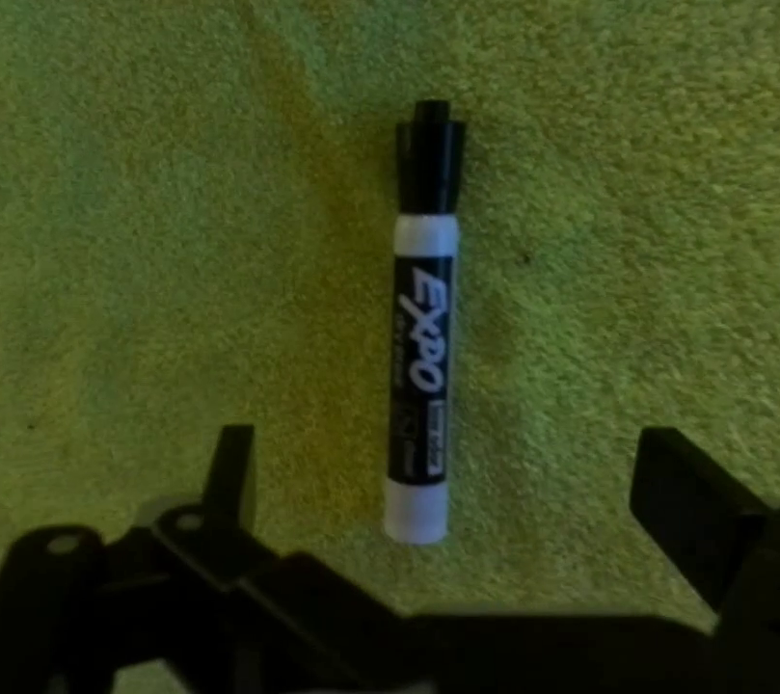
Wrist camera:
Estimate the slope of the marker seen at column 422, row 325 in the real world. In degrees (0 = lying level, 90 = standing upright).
3 degrees
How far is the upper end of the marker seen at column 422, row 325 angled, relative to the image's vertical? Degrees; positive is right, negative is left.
2
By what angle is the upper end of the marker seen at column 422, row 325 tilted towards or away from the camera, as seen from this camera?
towards the camera by 12 degrees
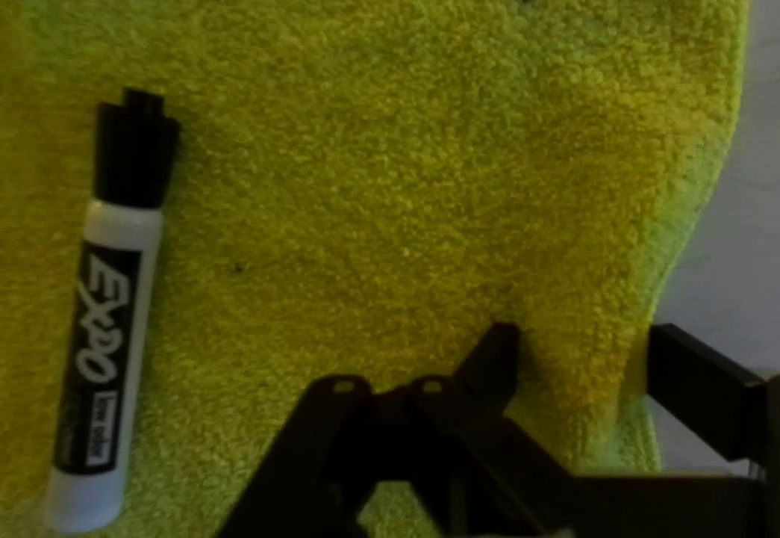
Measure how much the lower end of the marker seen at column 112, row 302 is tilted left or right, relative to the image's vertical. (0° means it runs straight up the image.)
left by 8 degrees
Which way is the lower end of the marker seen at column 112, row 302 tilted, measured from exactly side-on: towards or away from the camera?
away from the camera
